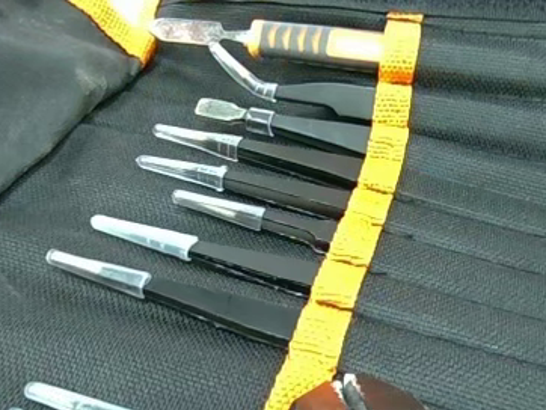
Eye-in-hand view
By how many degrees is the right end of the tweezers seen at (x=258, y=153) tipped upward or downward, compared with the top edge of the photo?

12 degrees down

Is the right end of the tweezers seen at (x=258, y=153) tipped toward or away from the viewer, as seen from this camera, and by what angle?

17 degrees toward

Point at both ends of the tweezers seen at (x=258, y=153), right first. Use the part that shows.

(x=359, y=174) and (x=154, y=130)

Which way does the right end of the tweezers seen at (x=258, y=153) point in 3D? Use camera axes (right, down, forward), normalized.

[0.94, 0.21, -0.25]

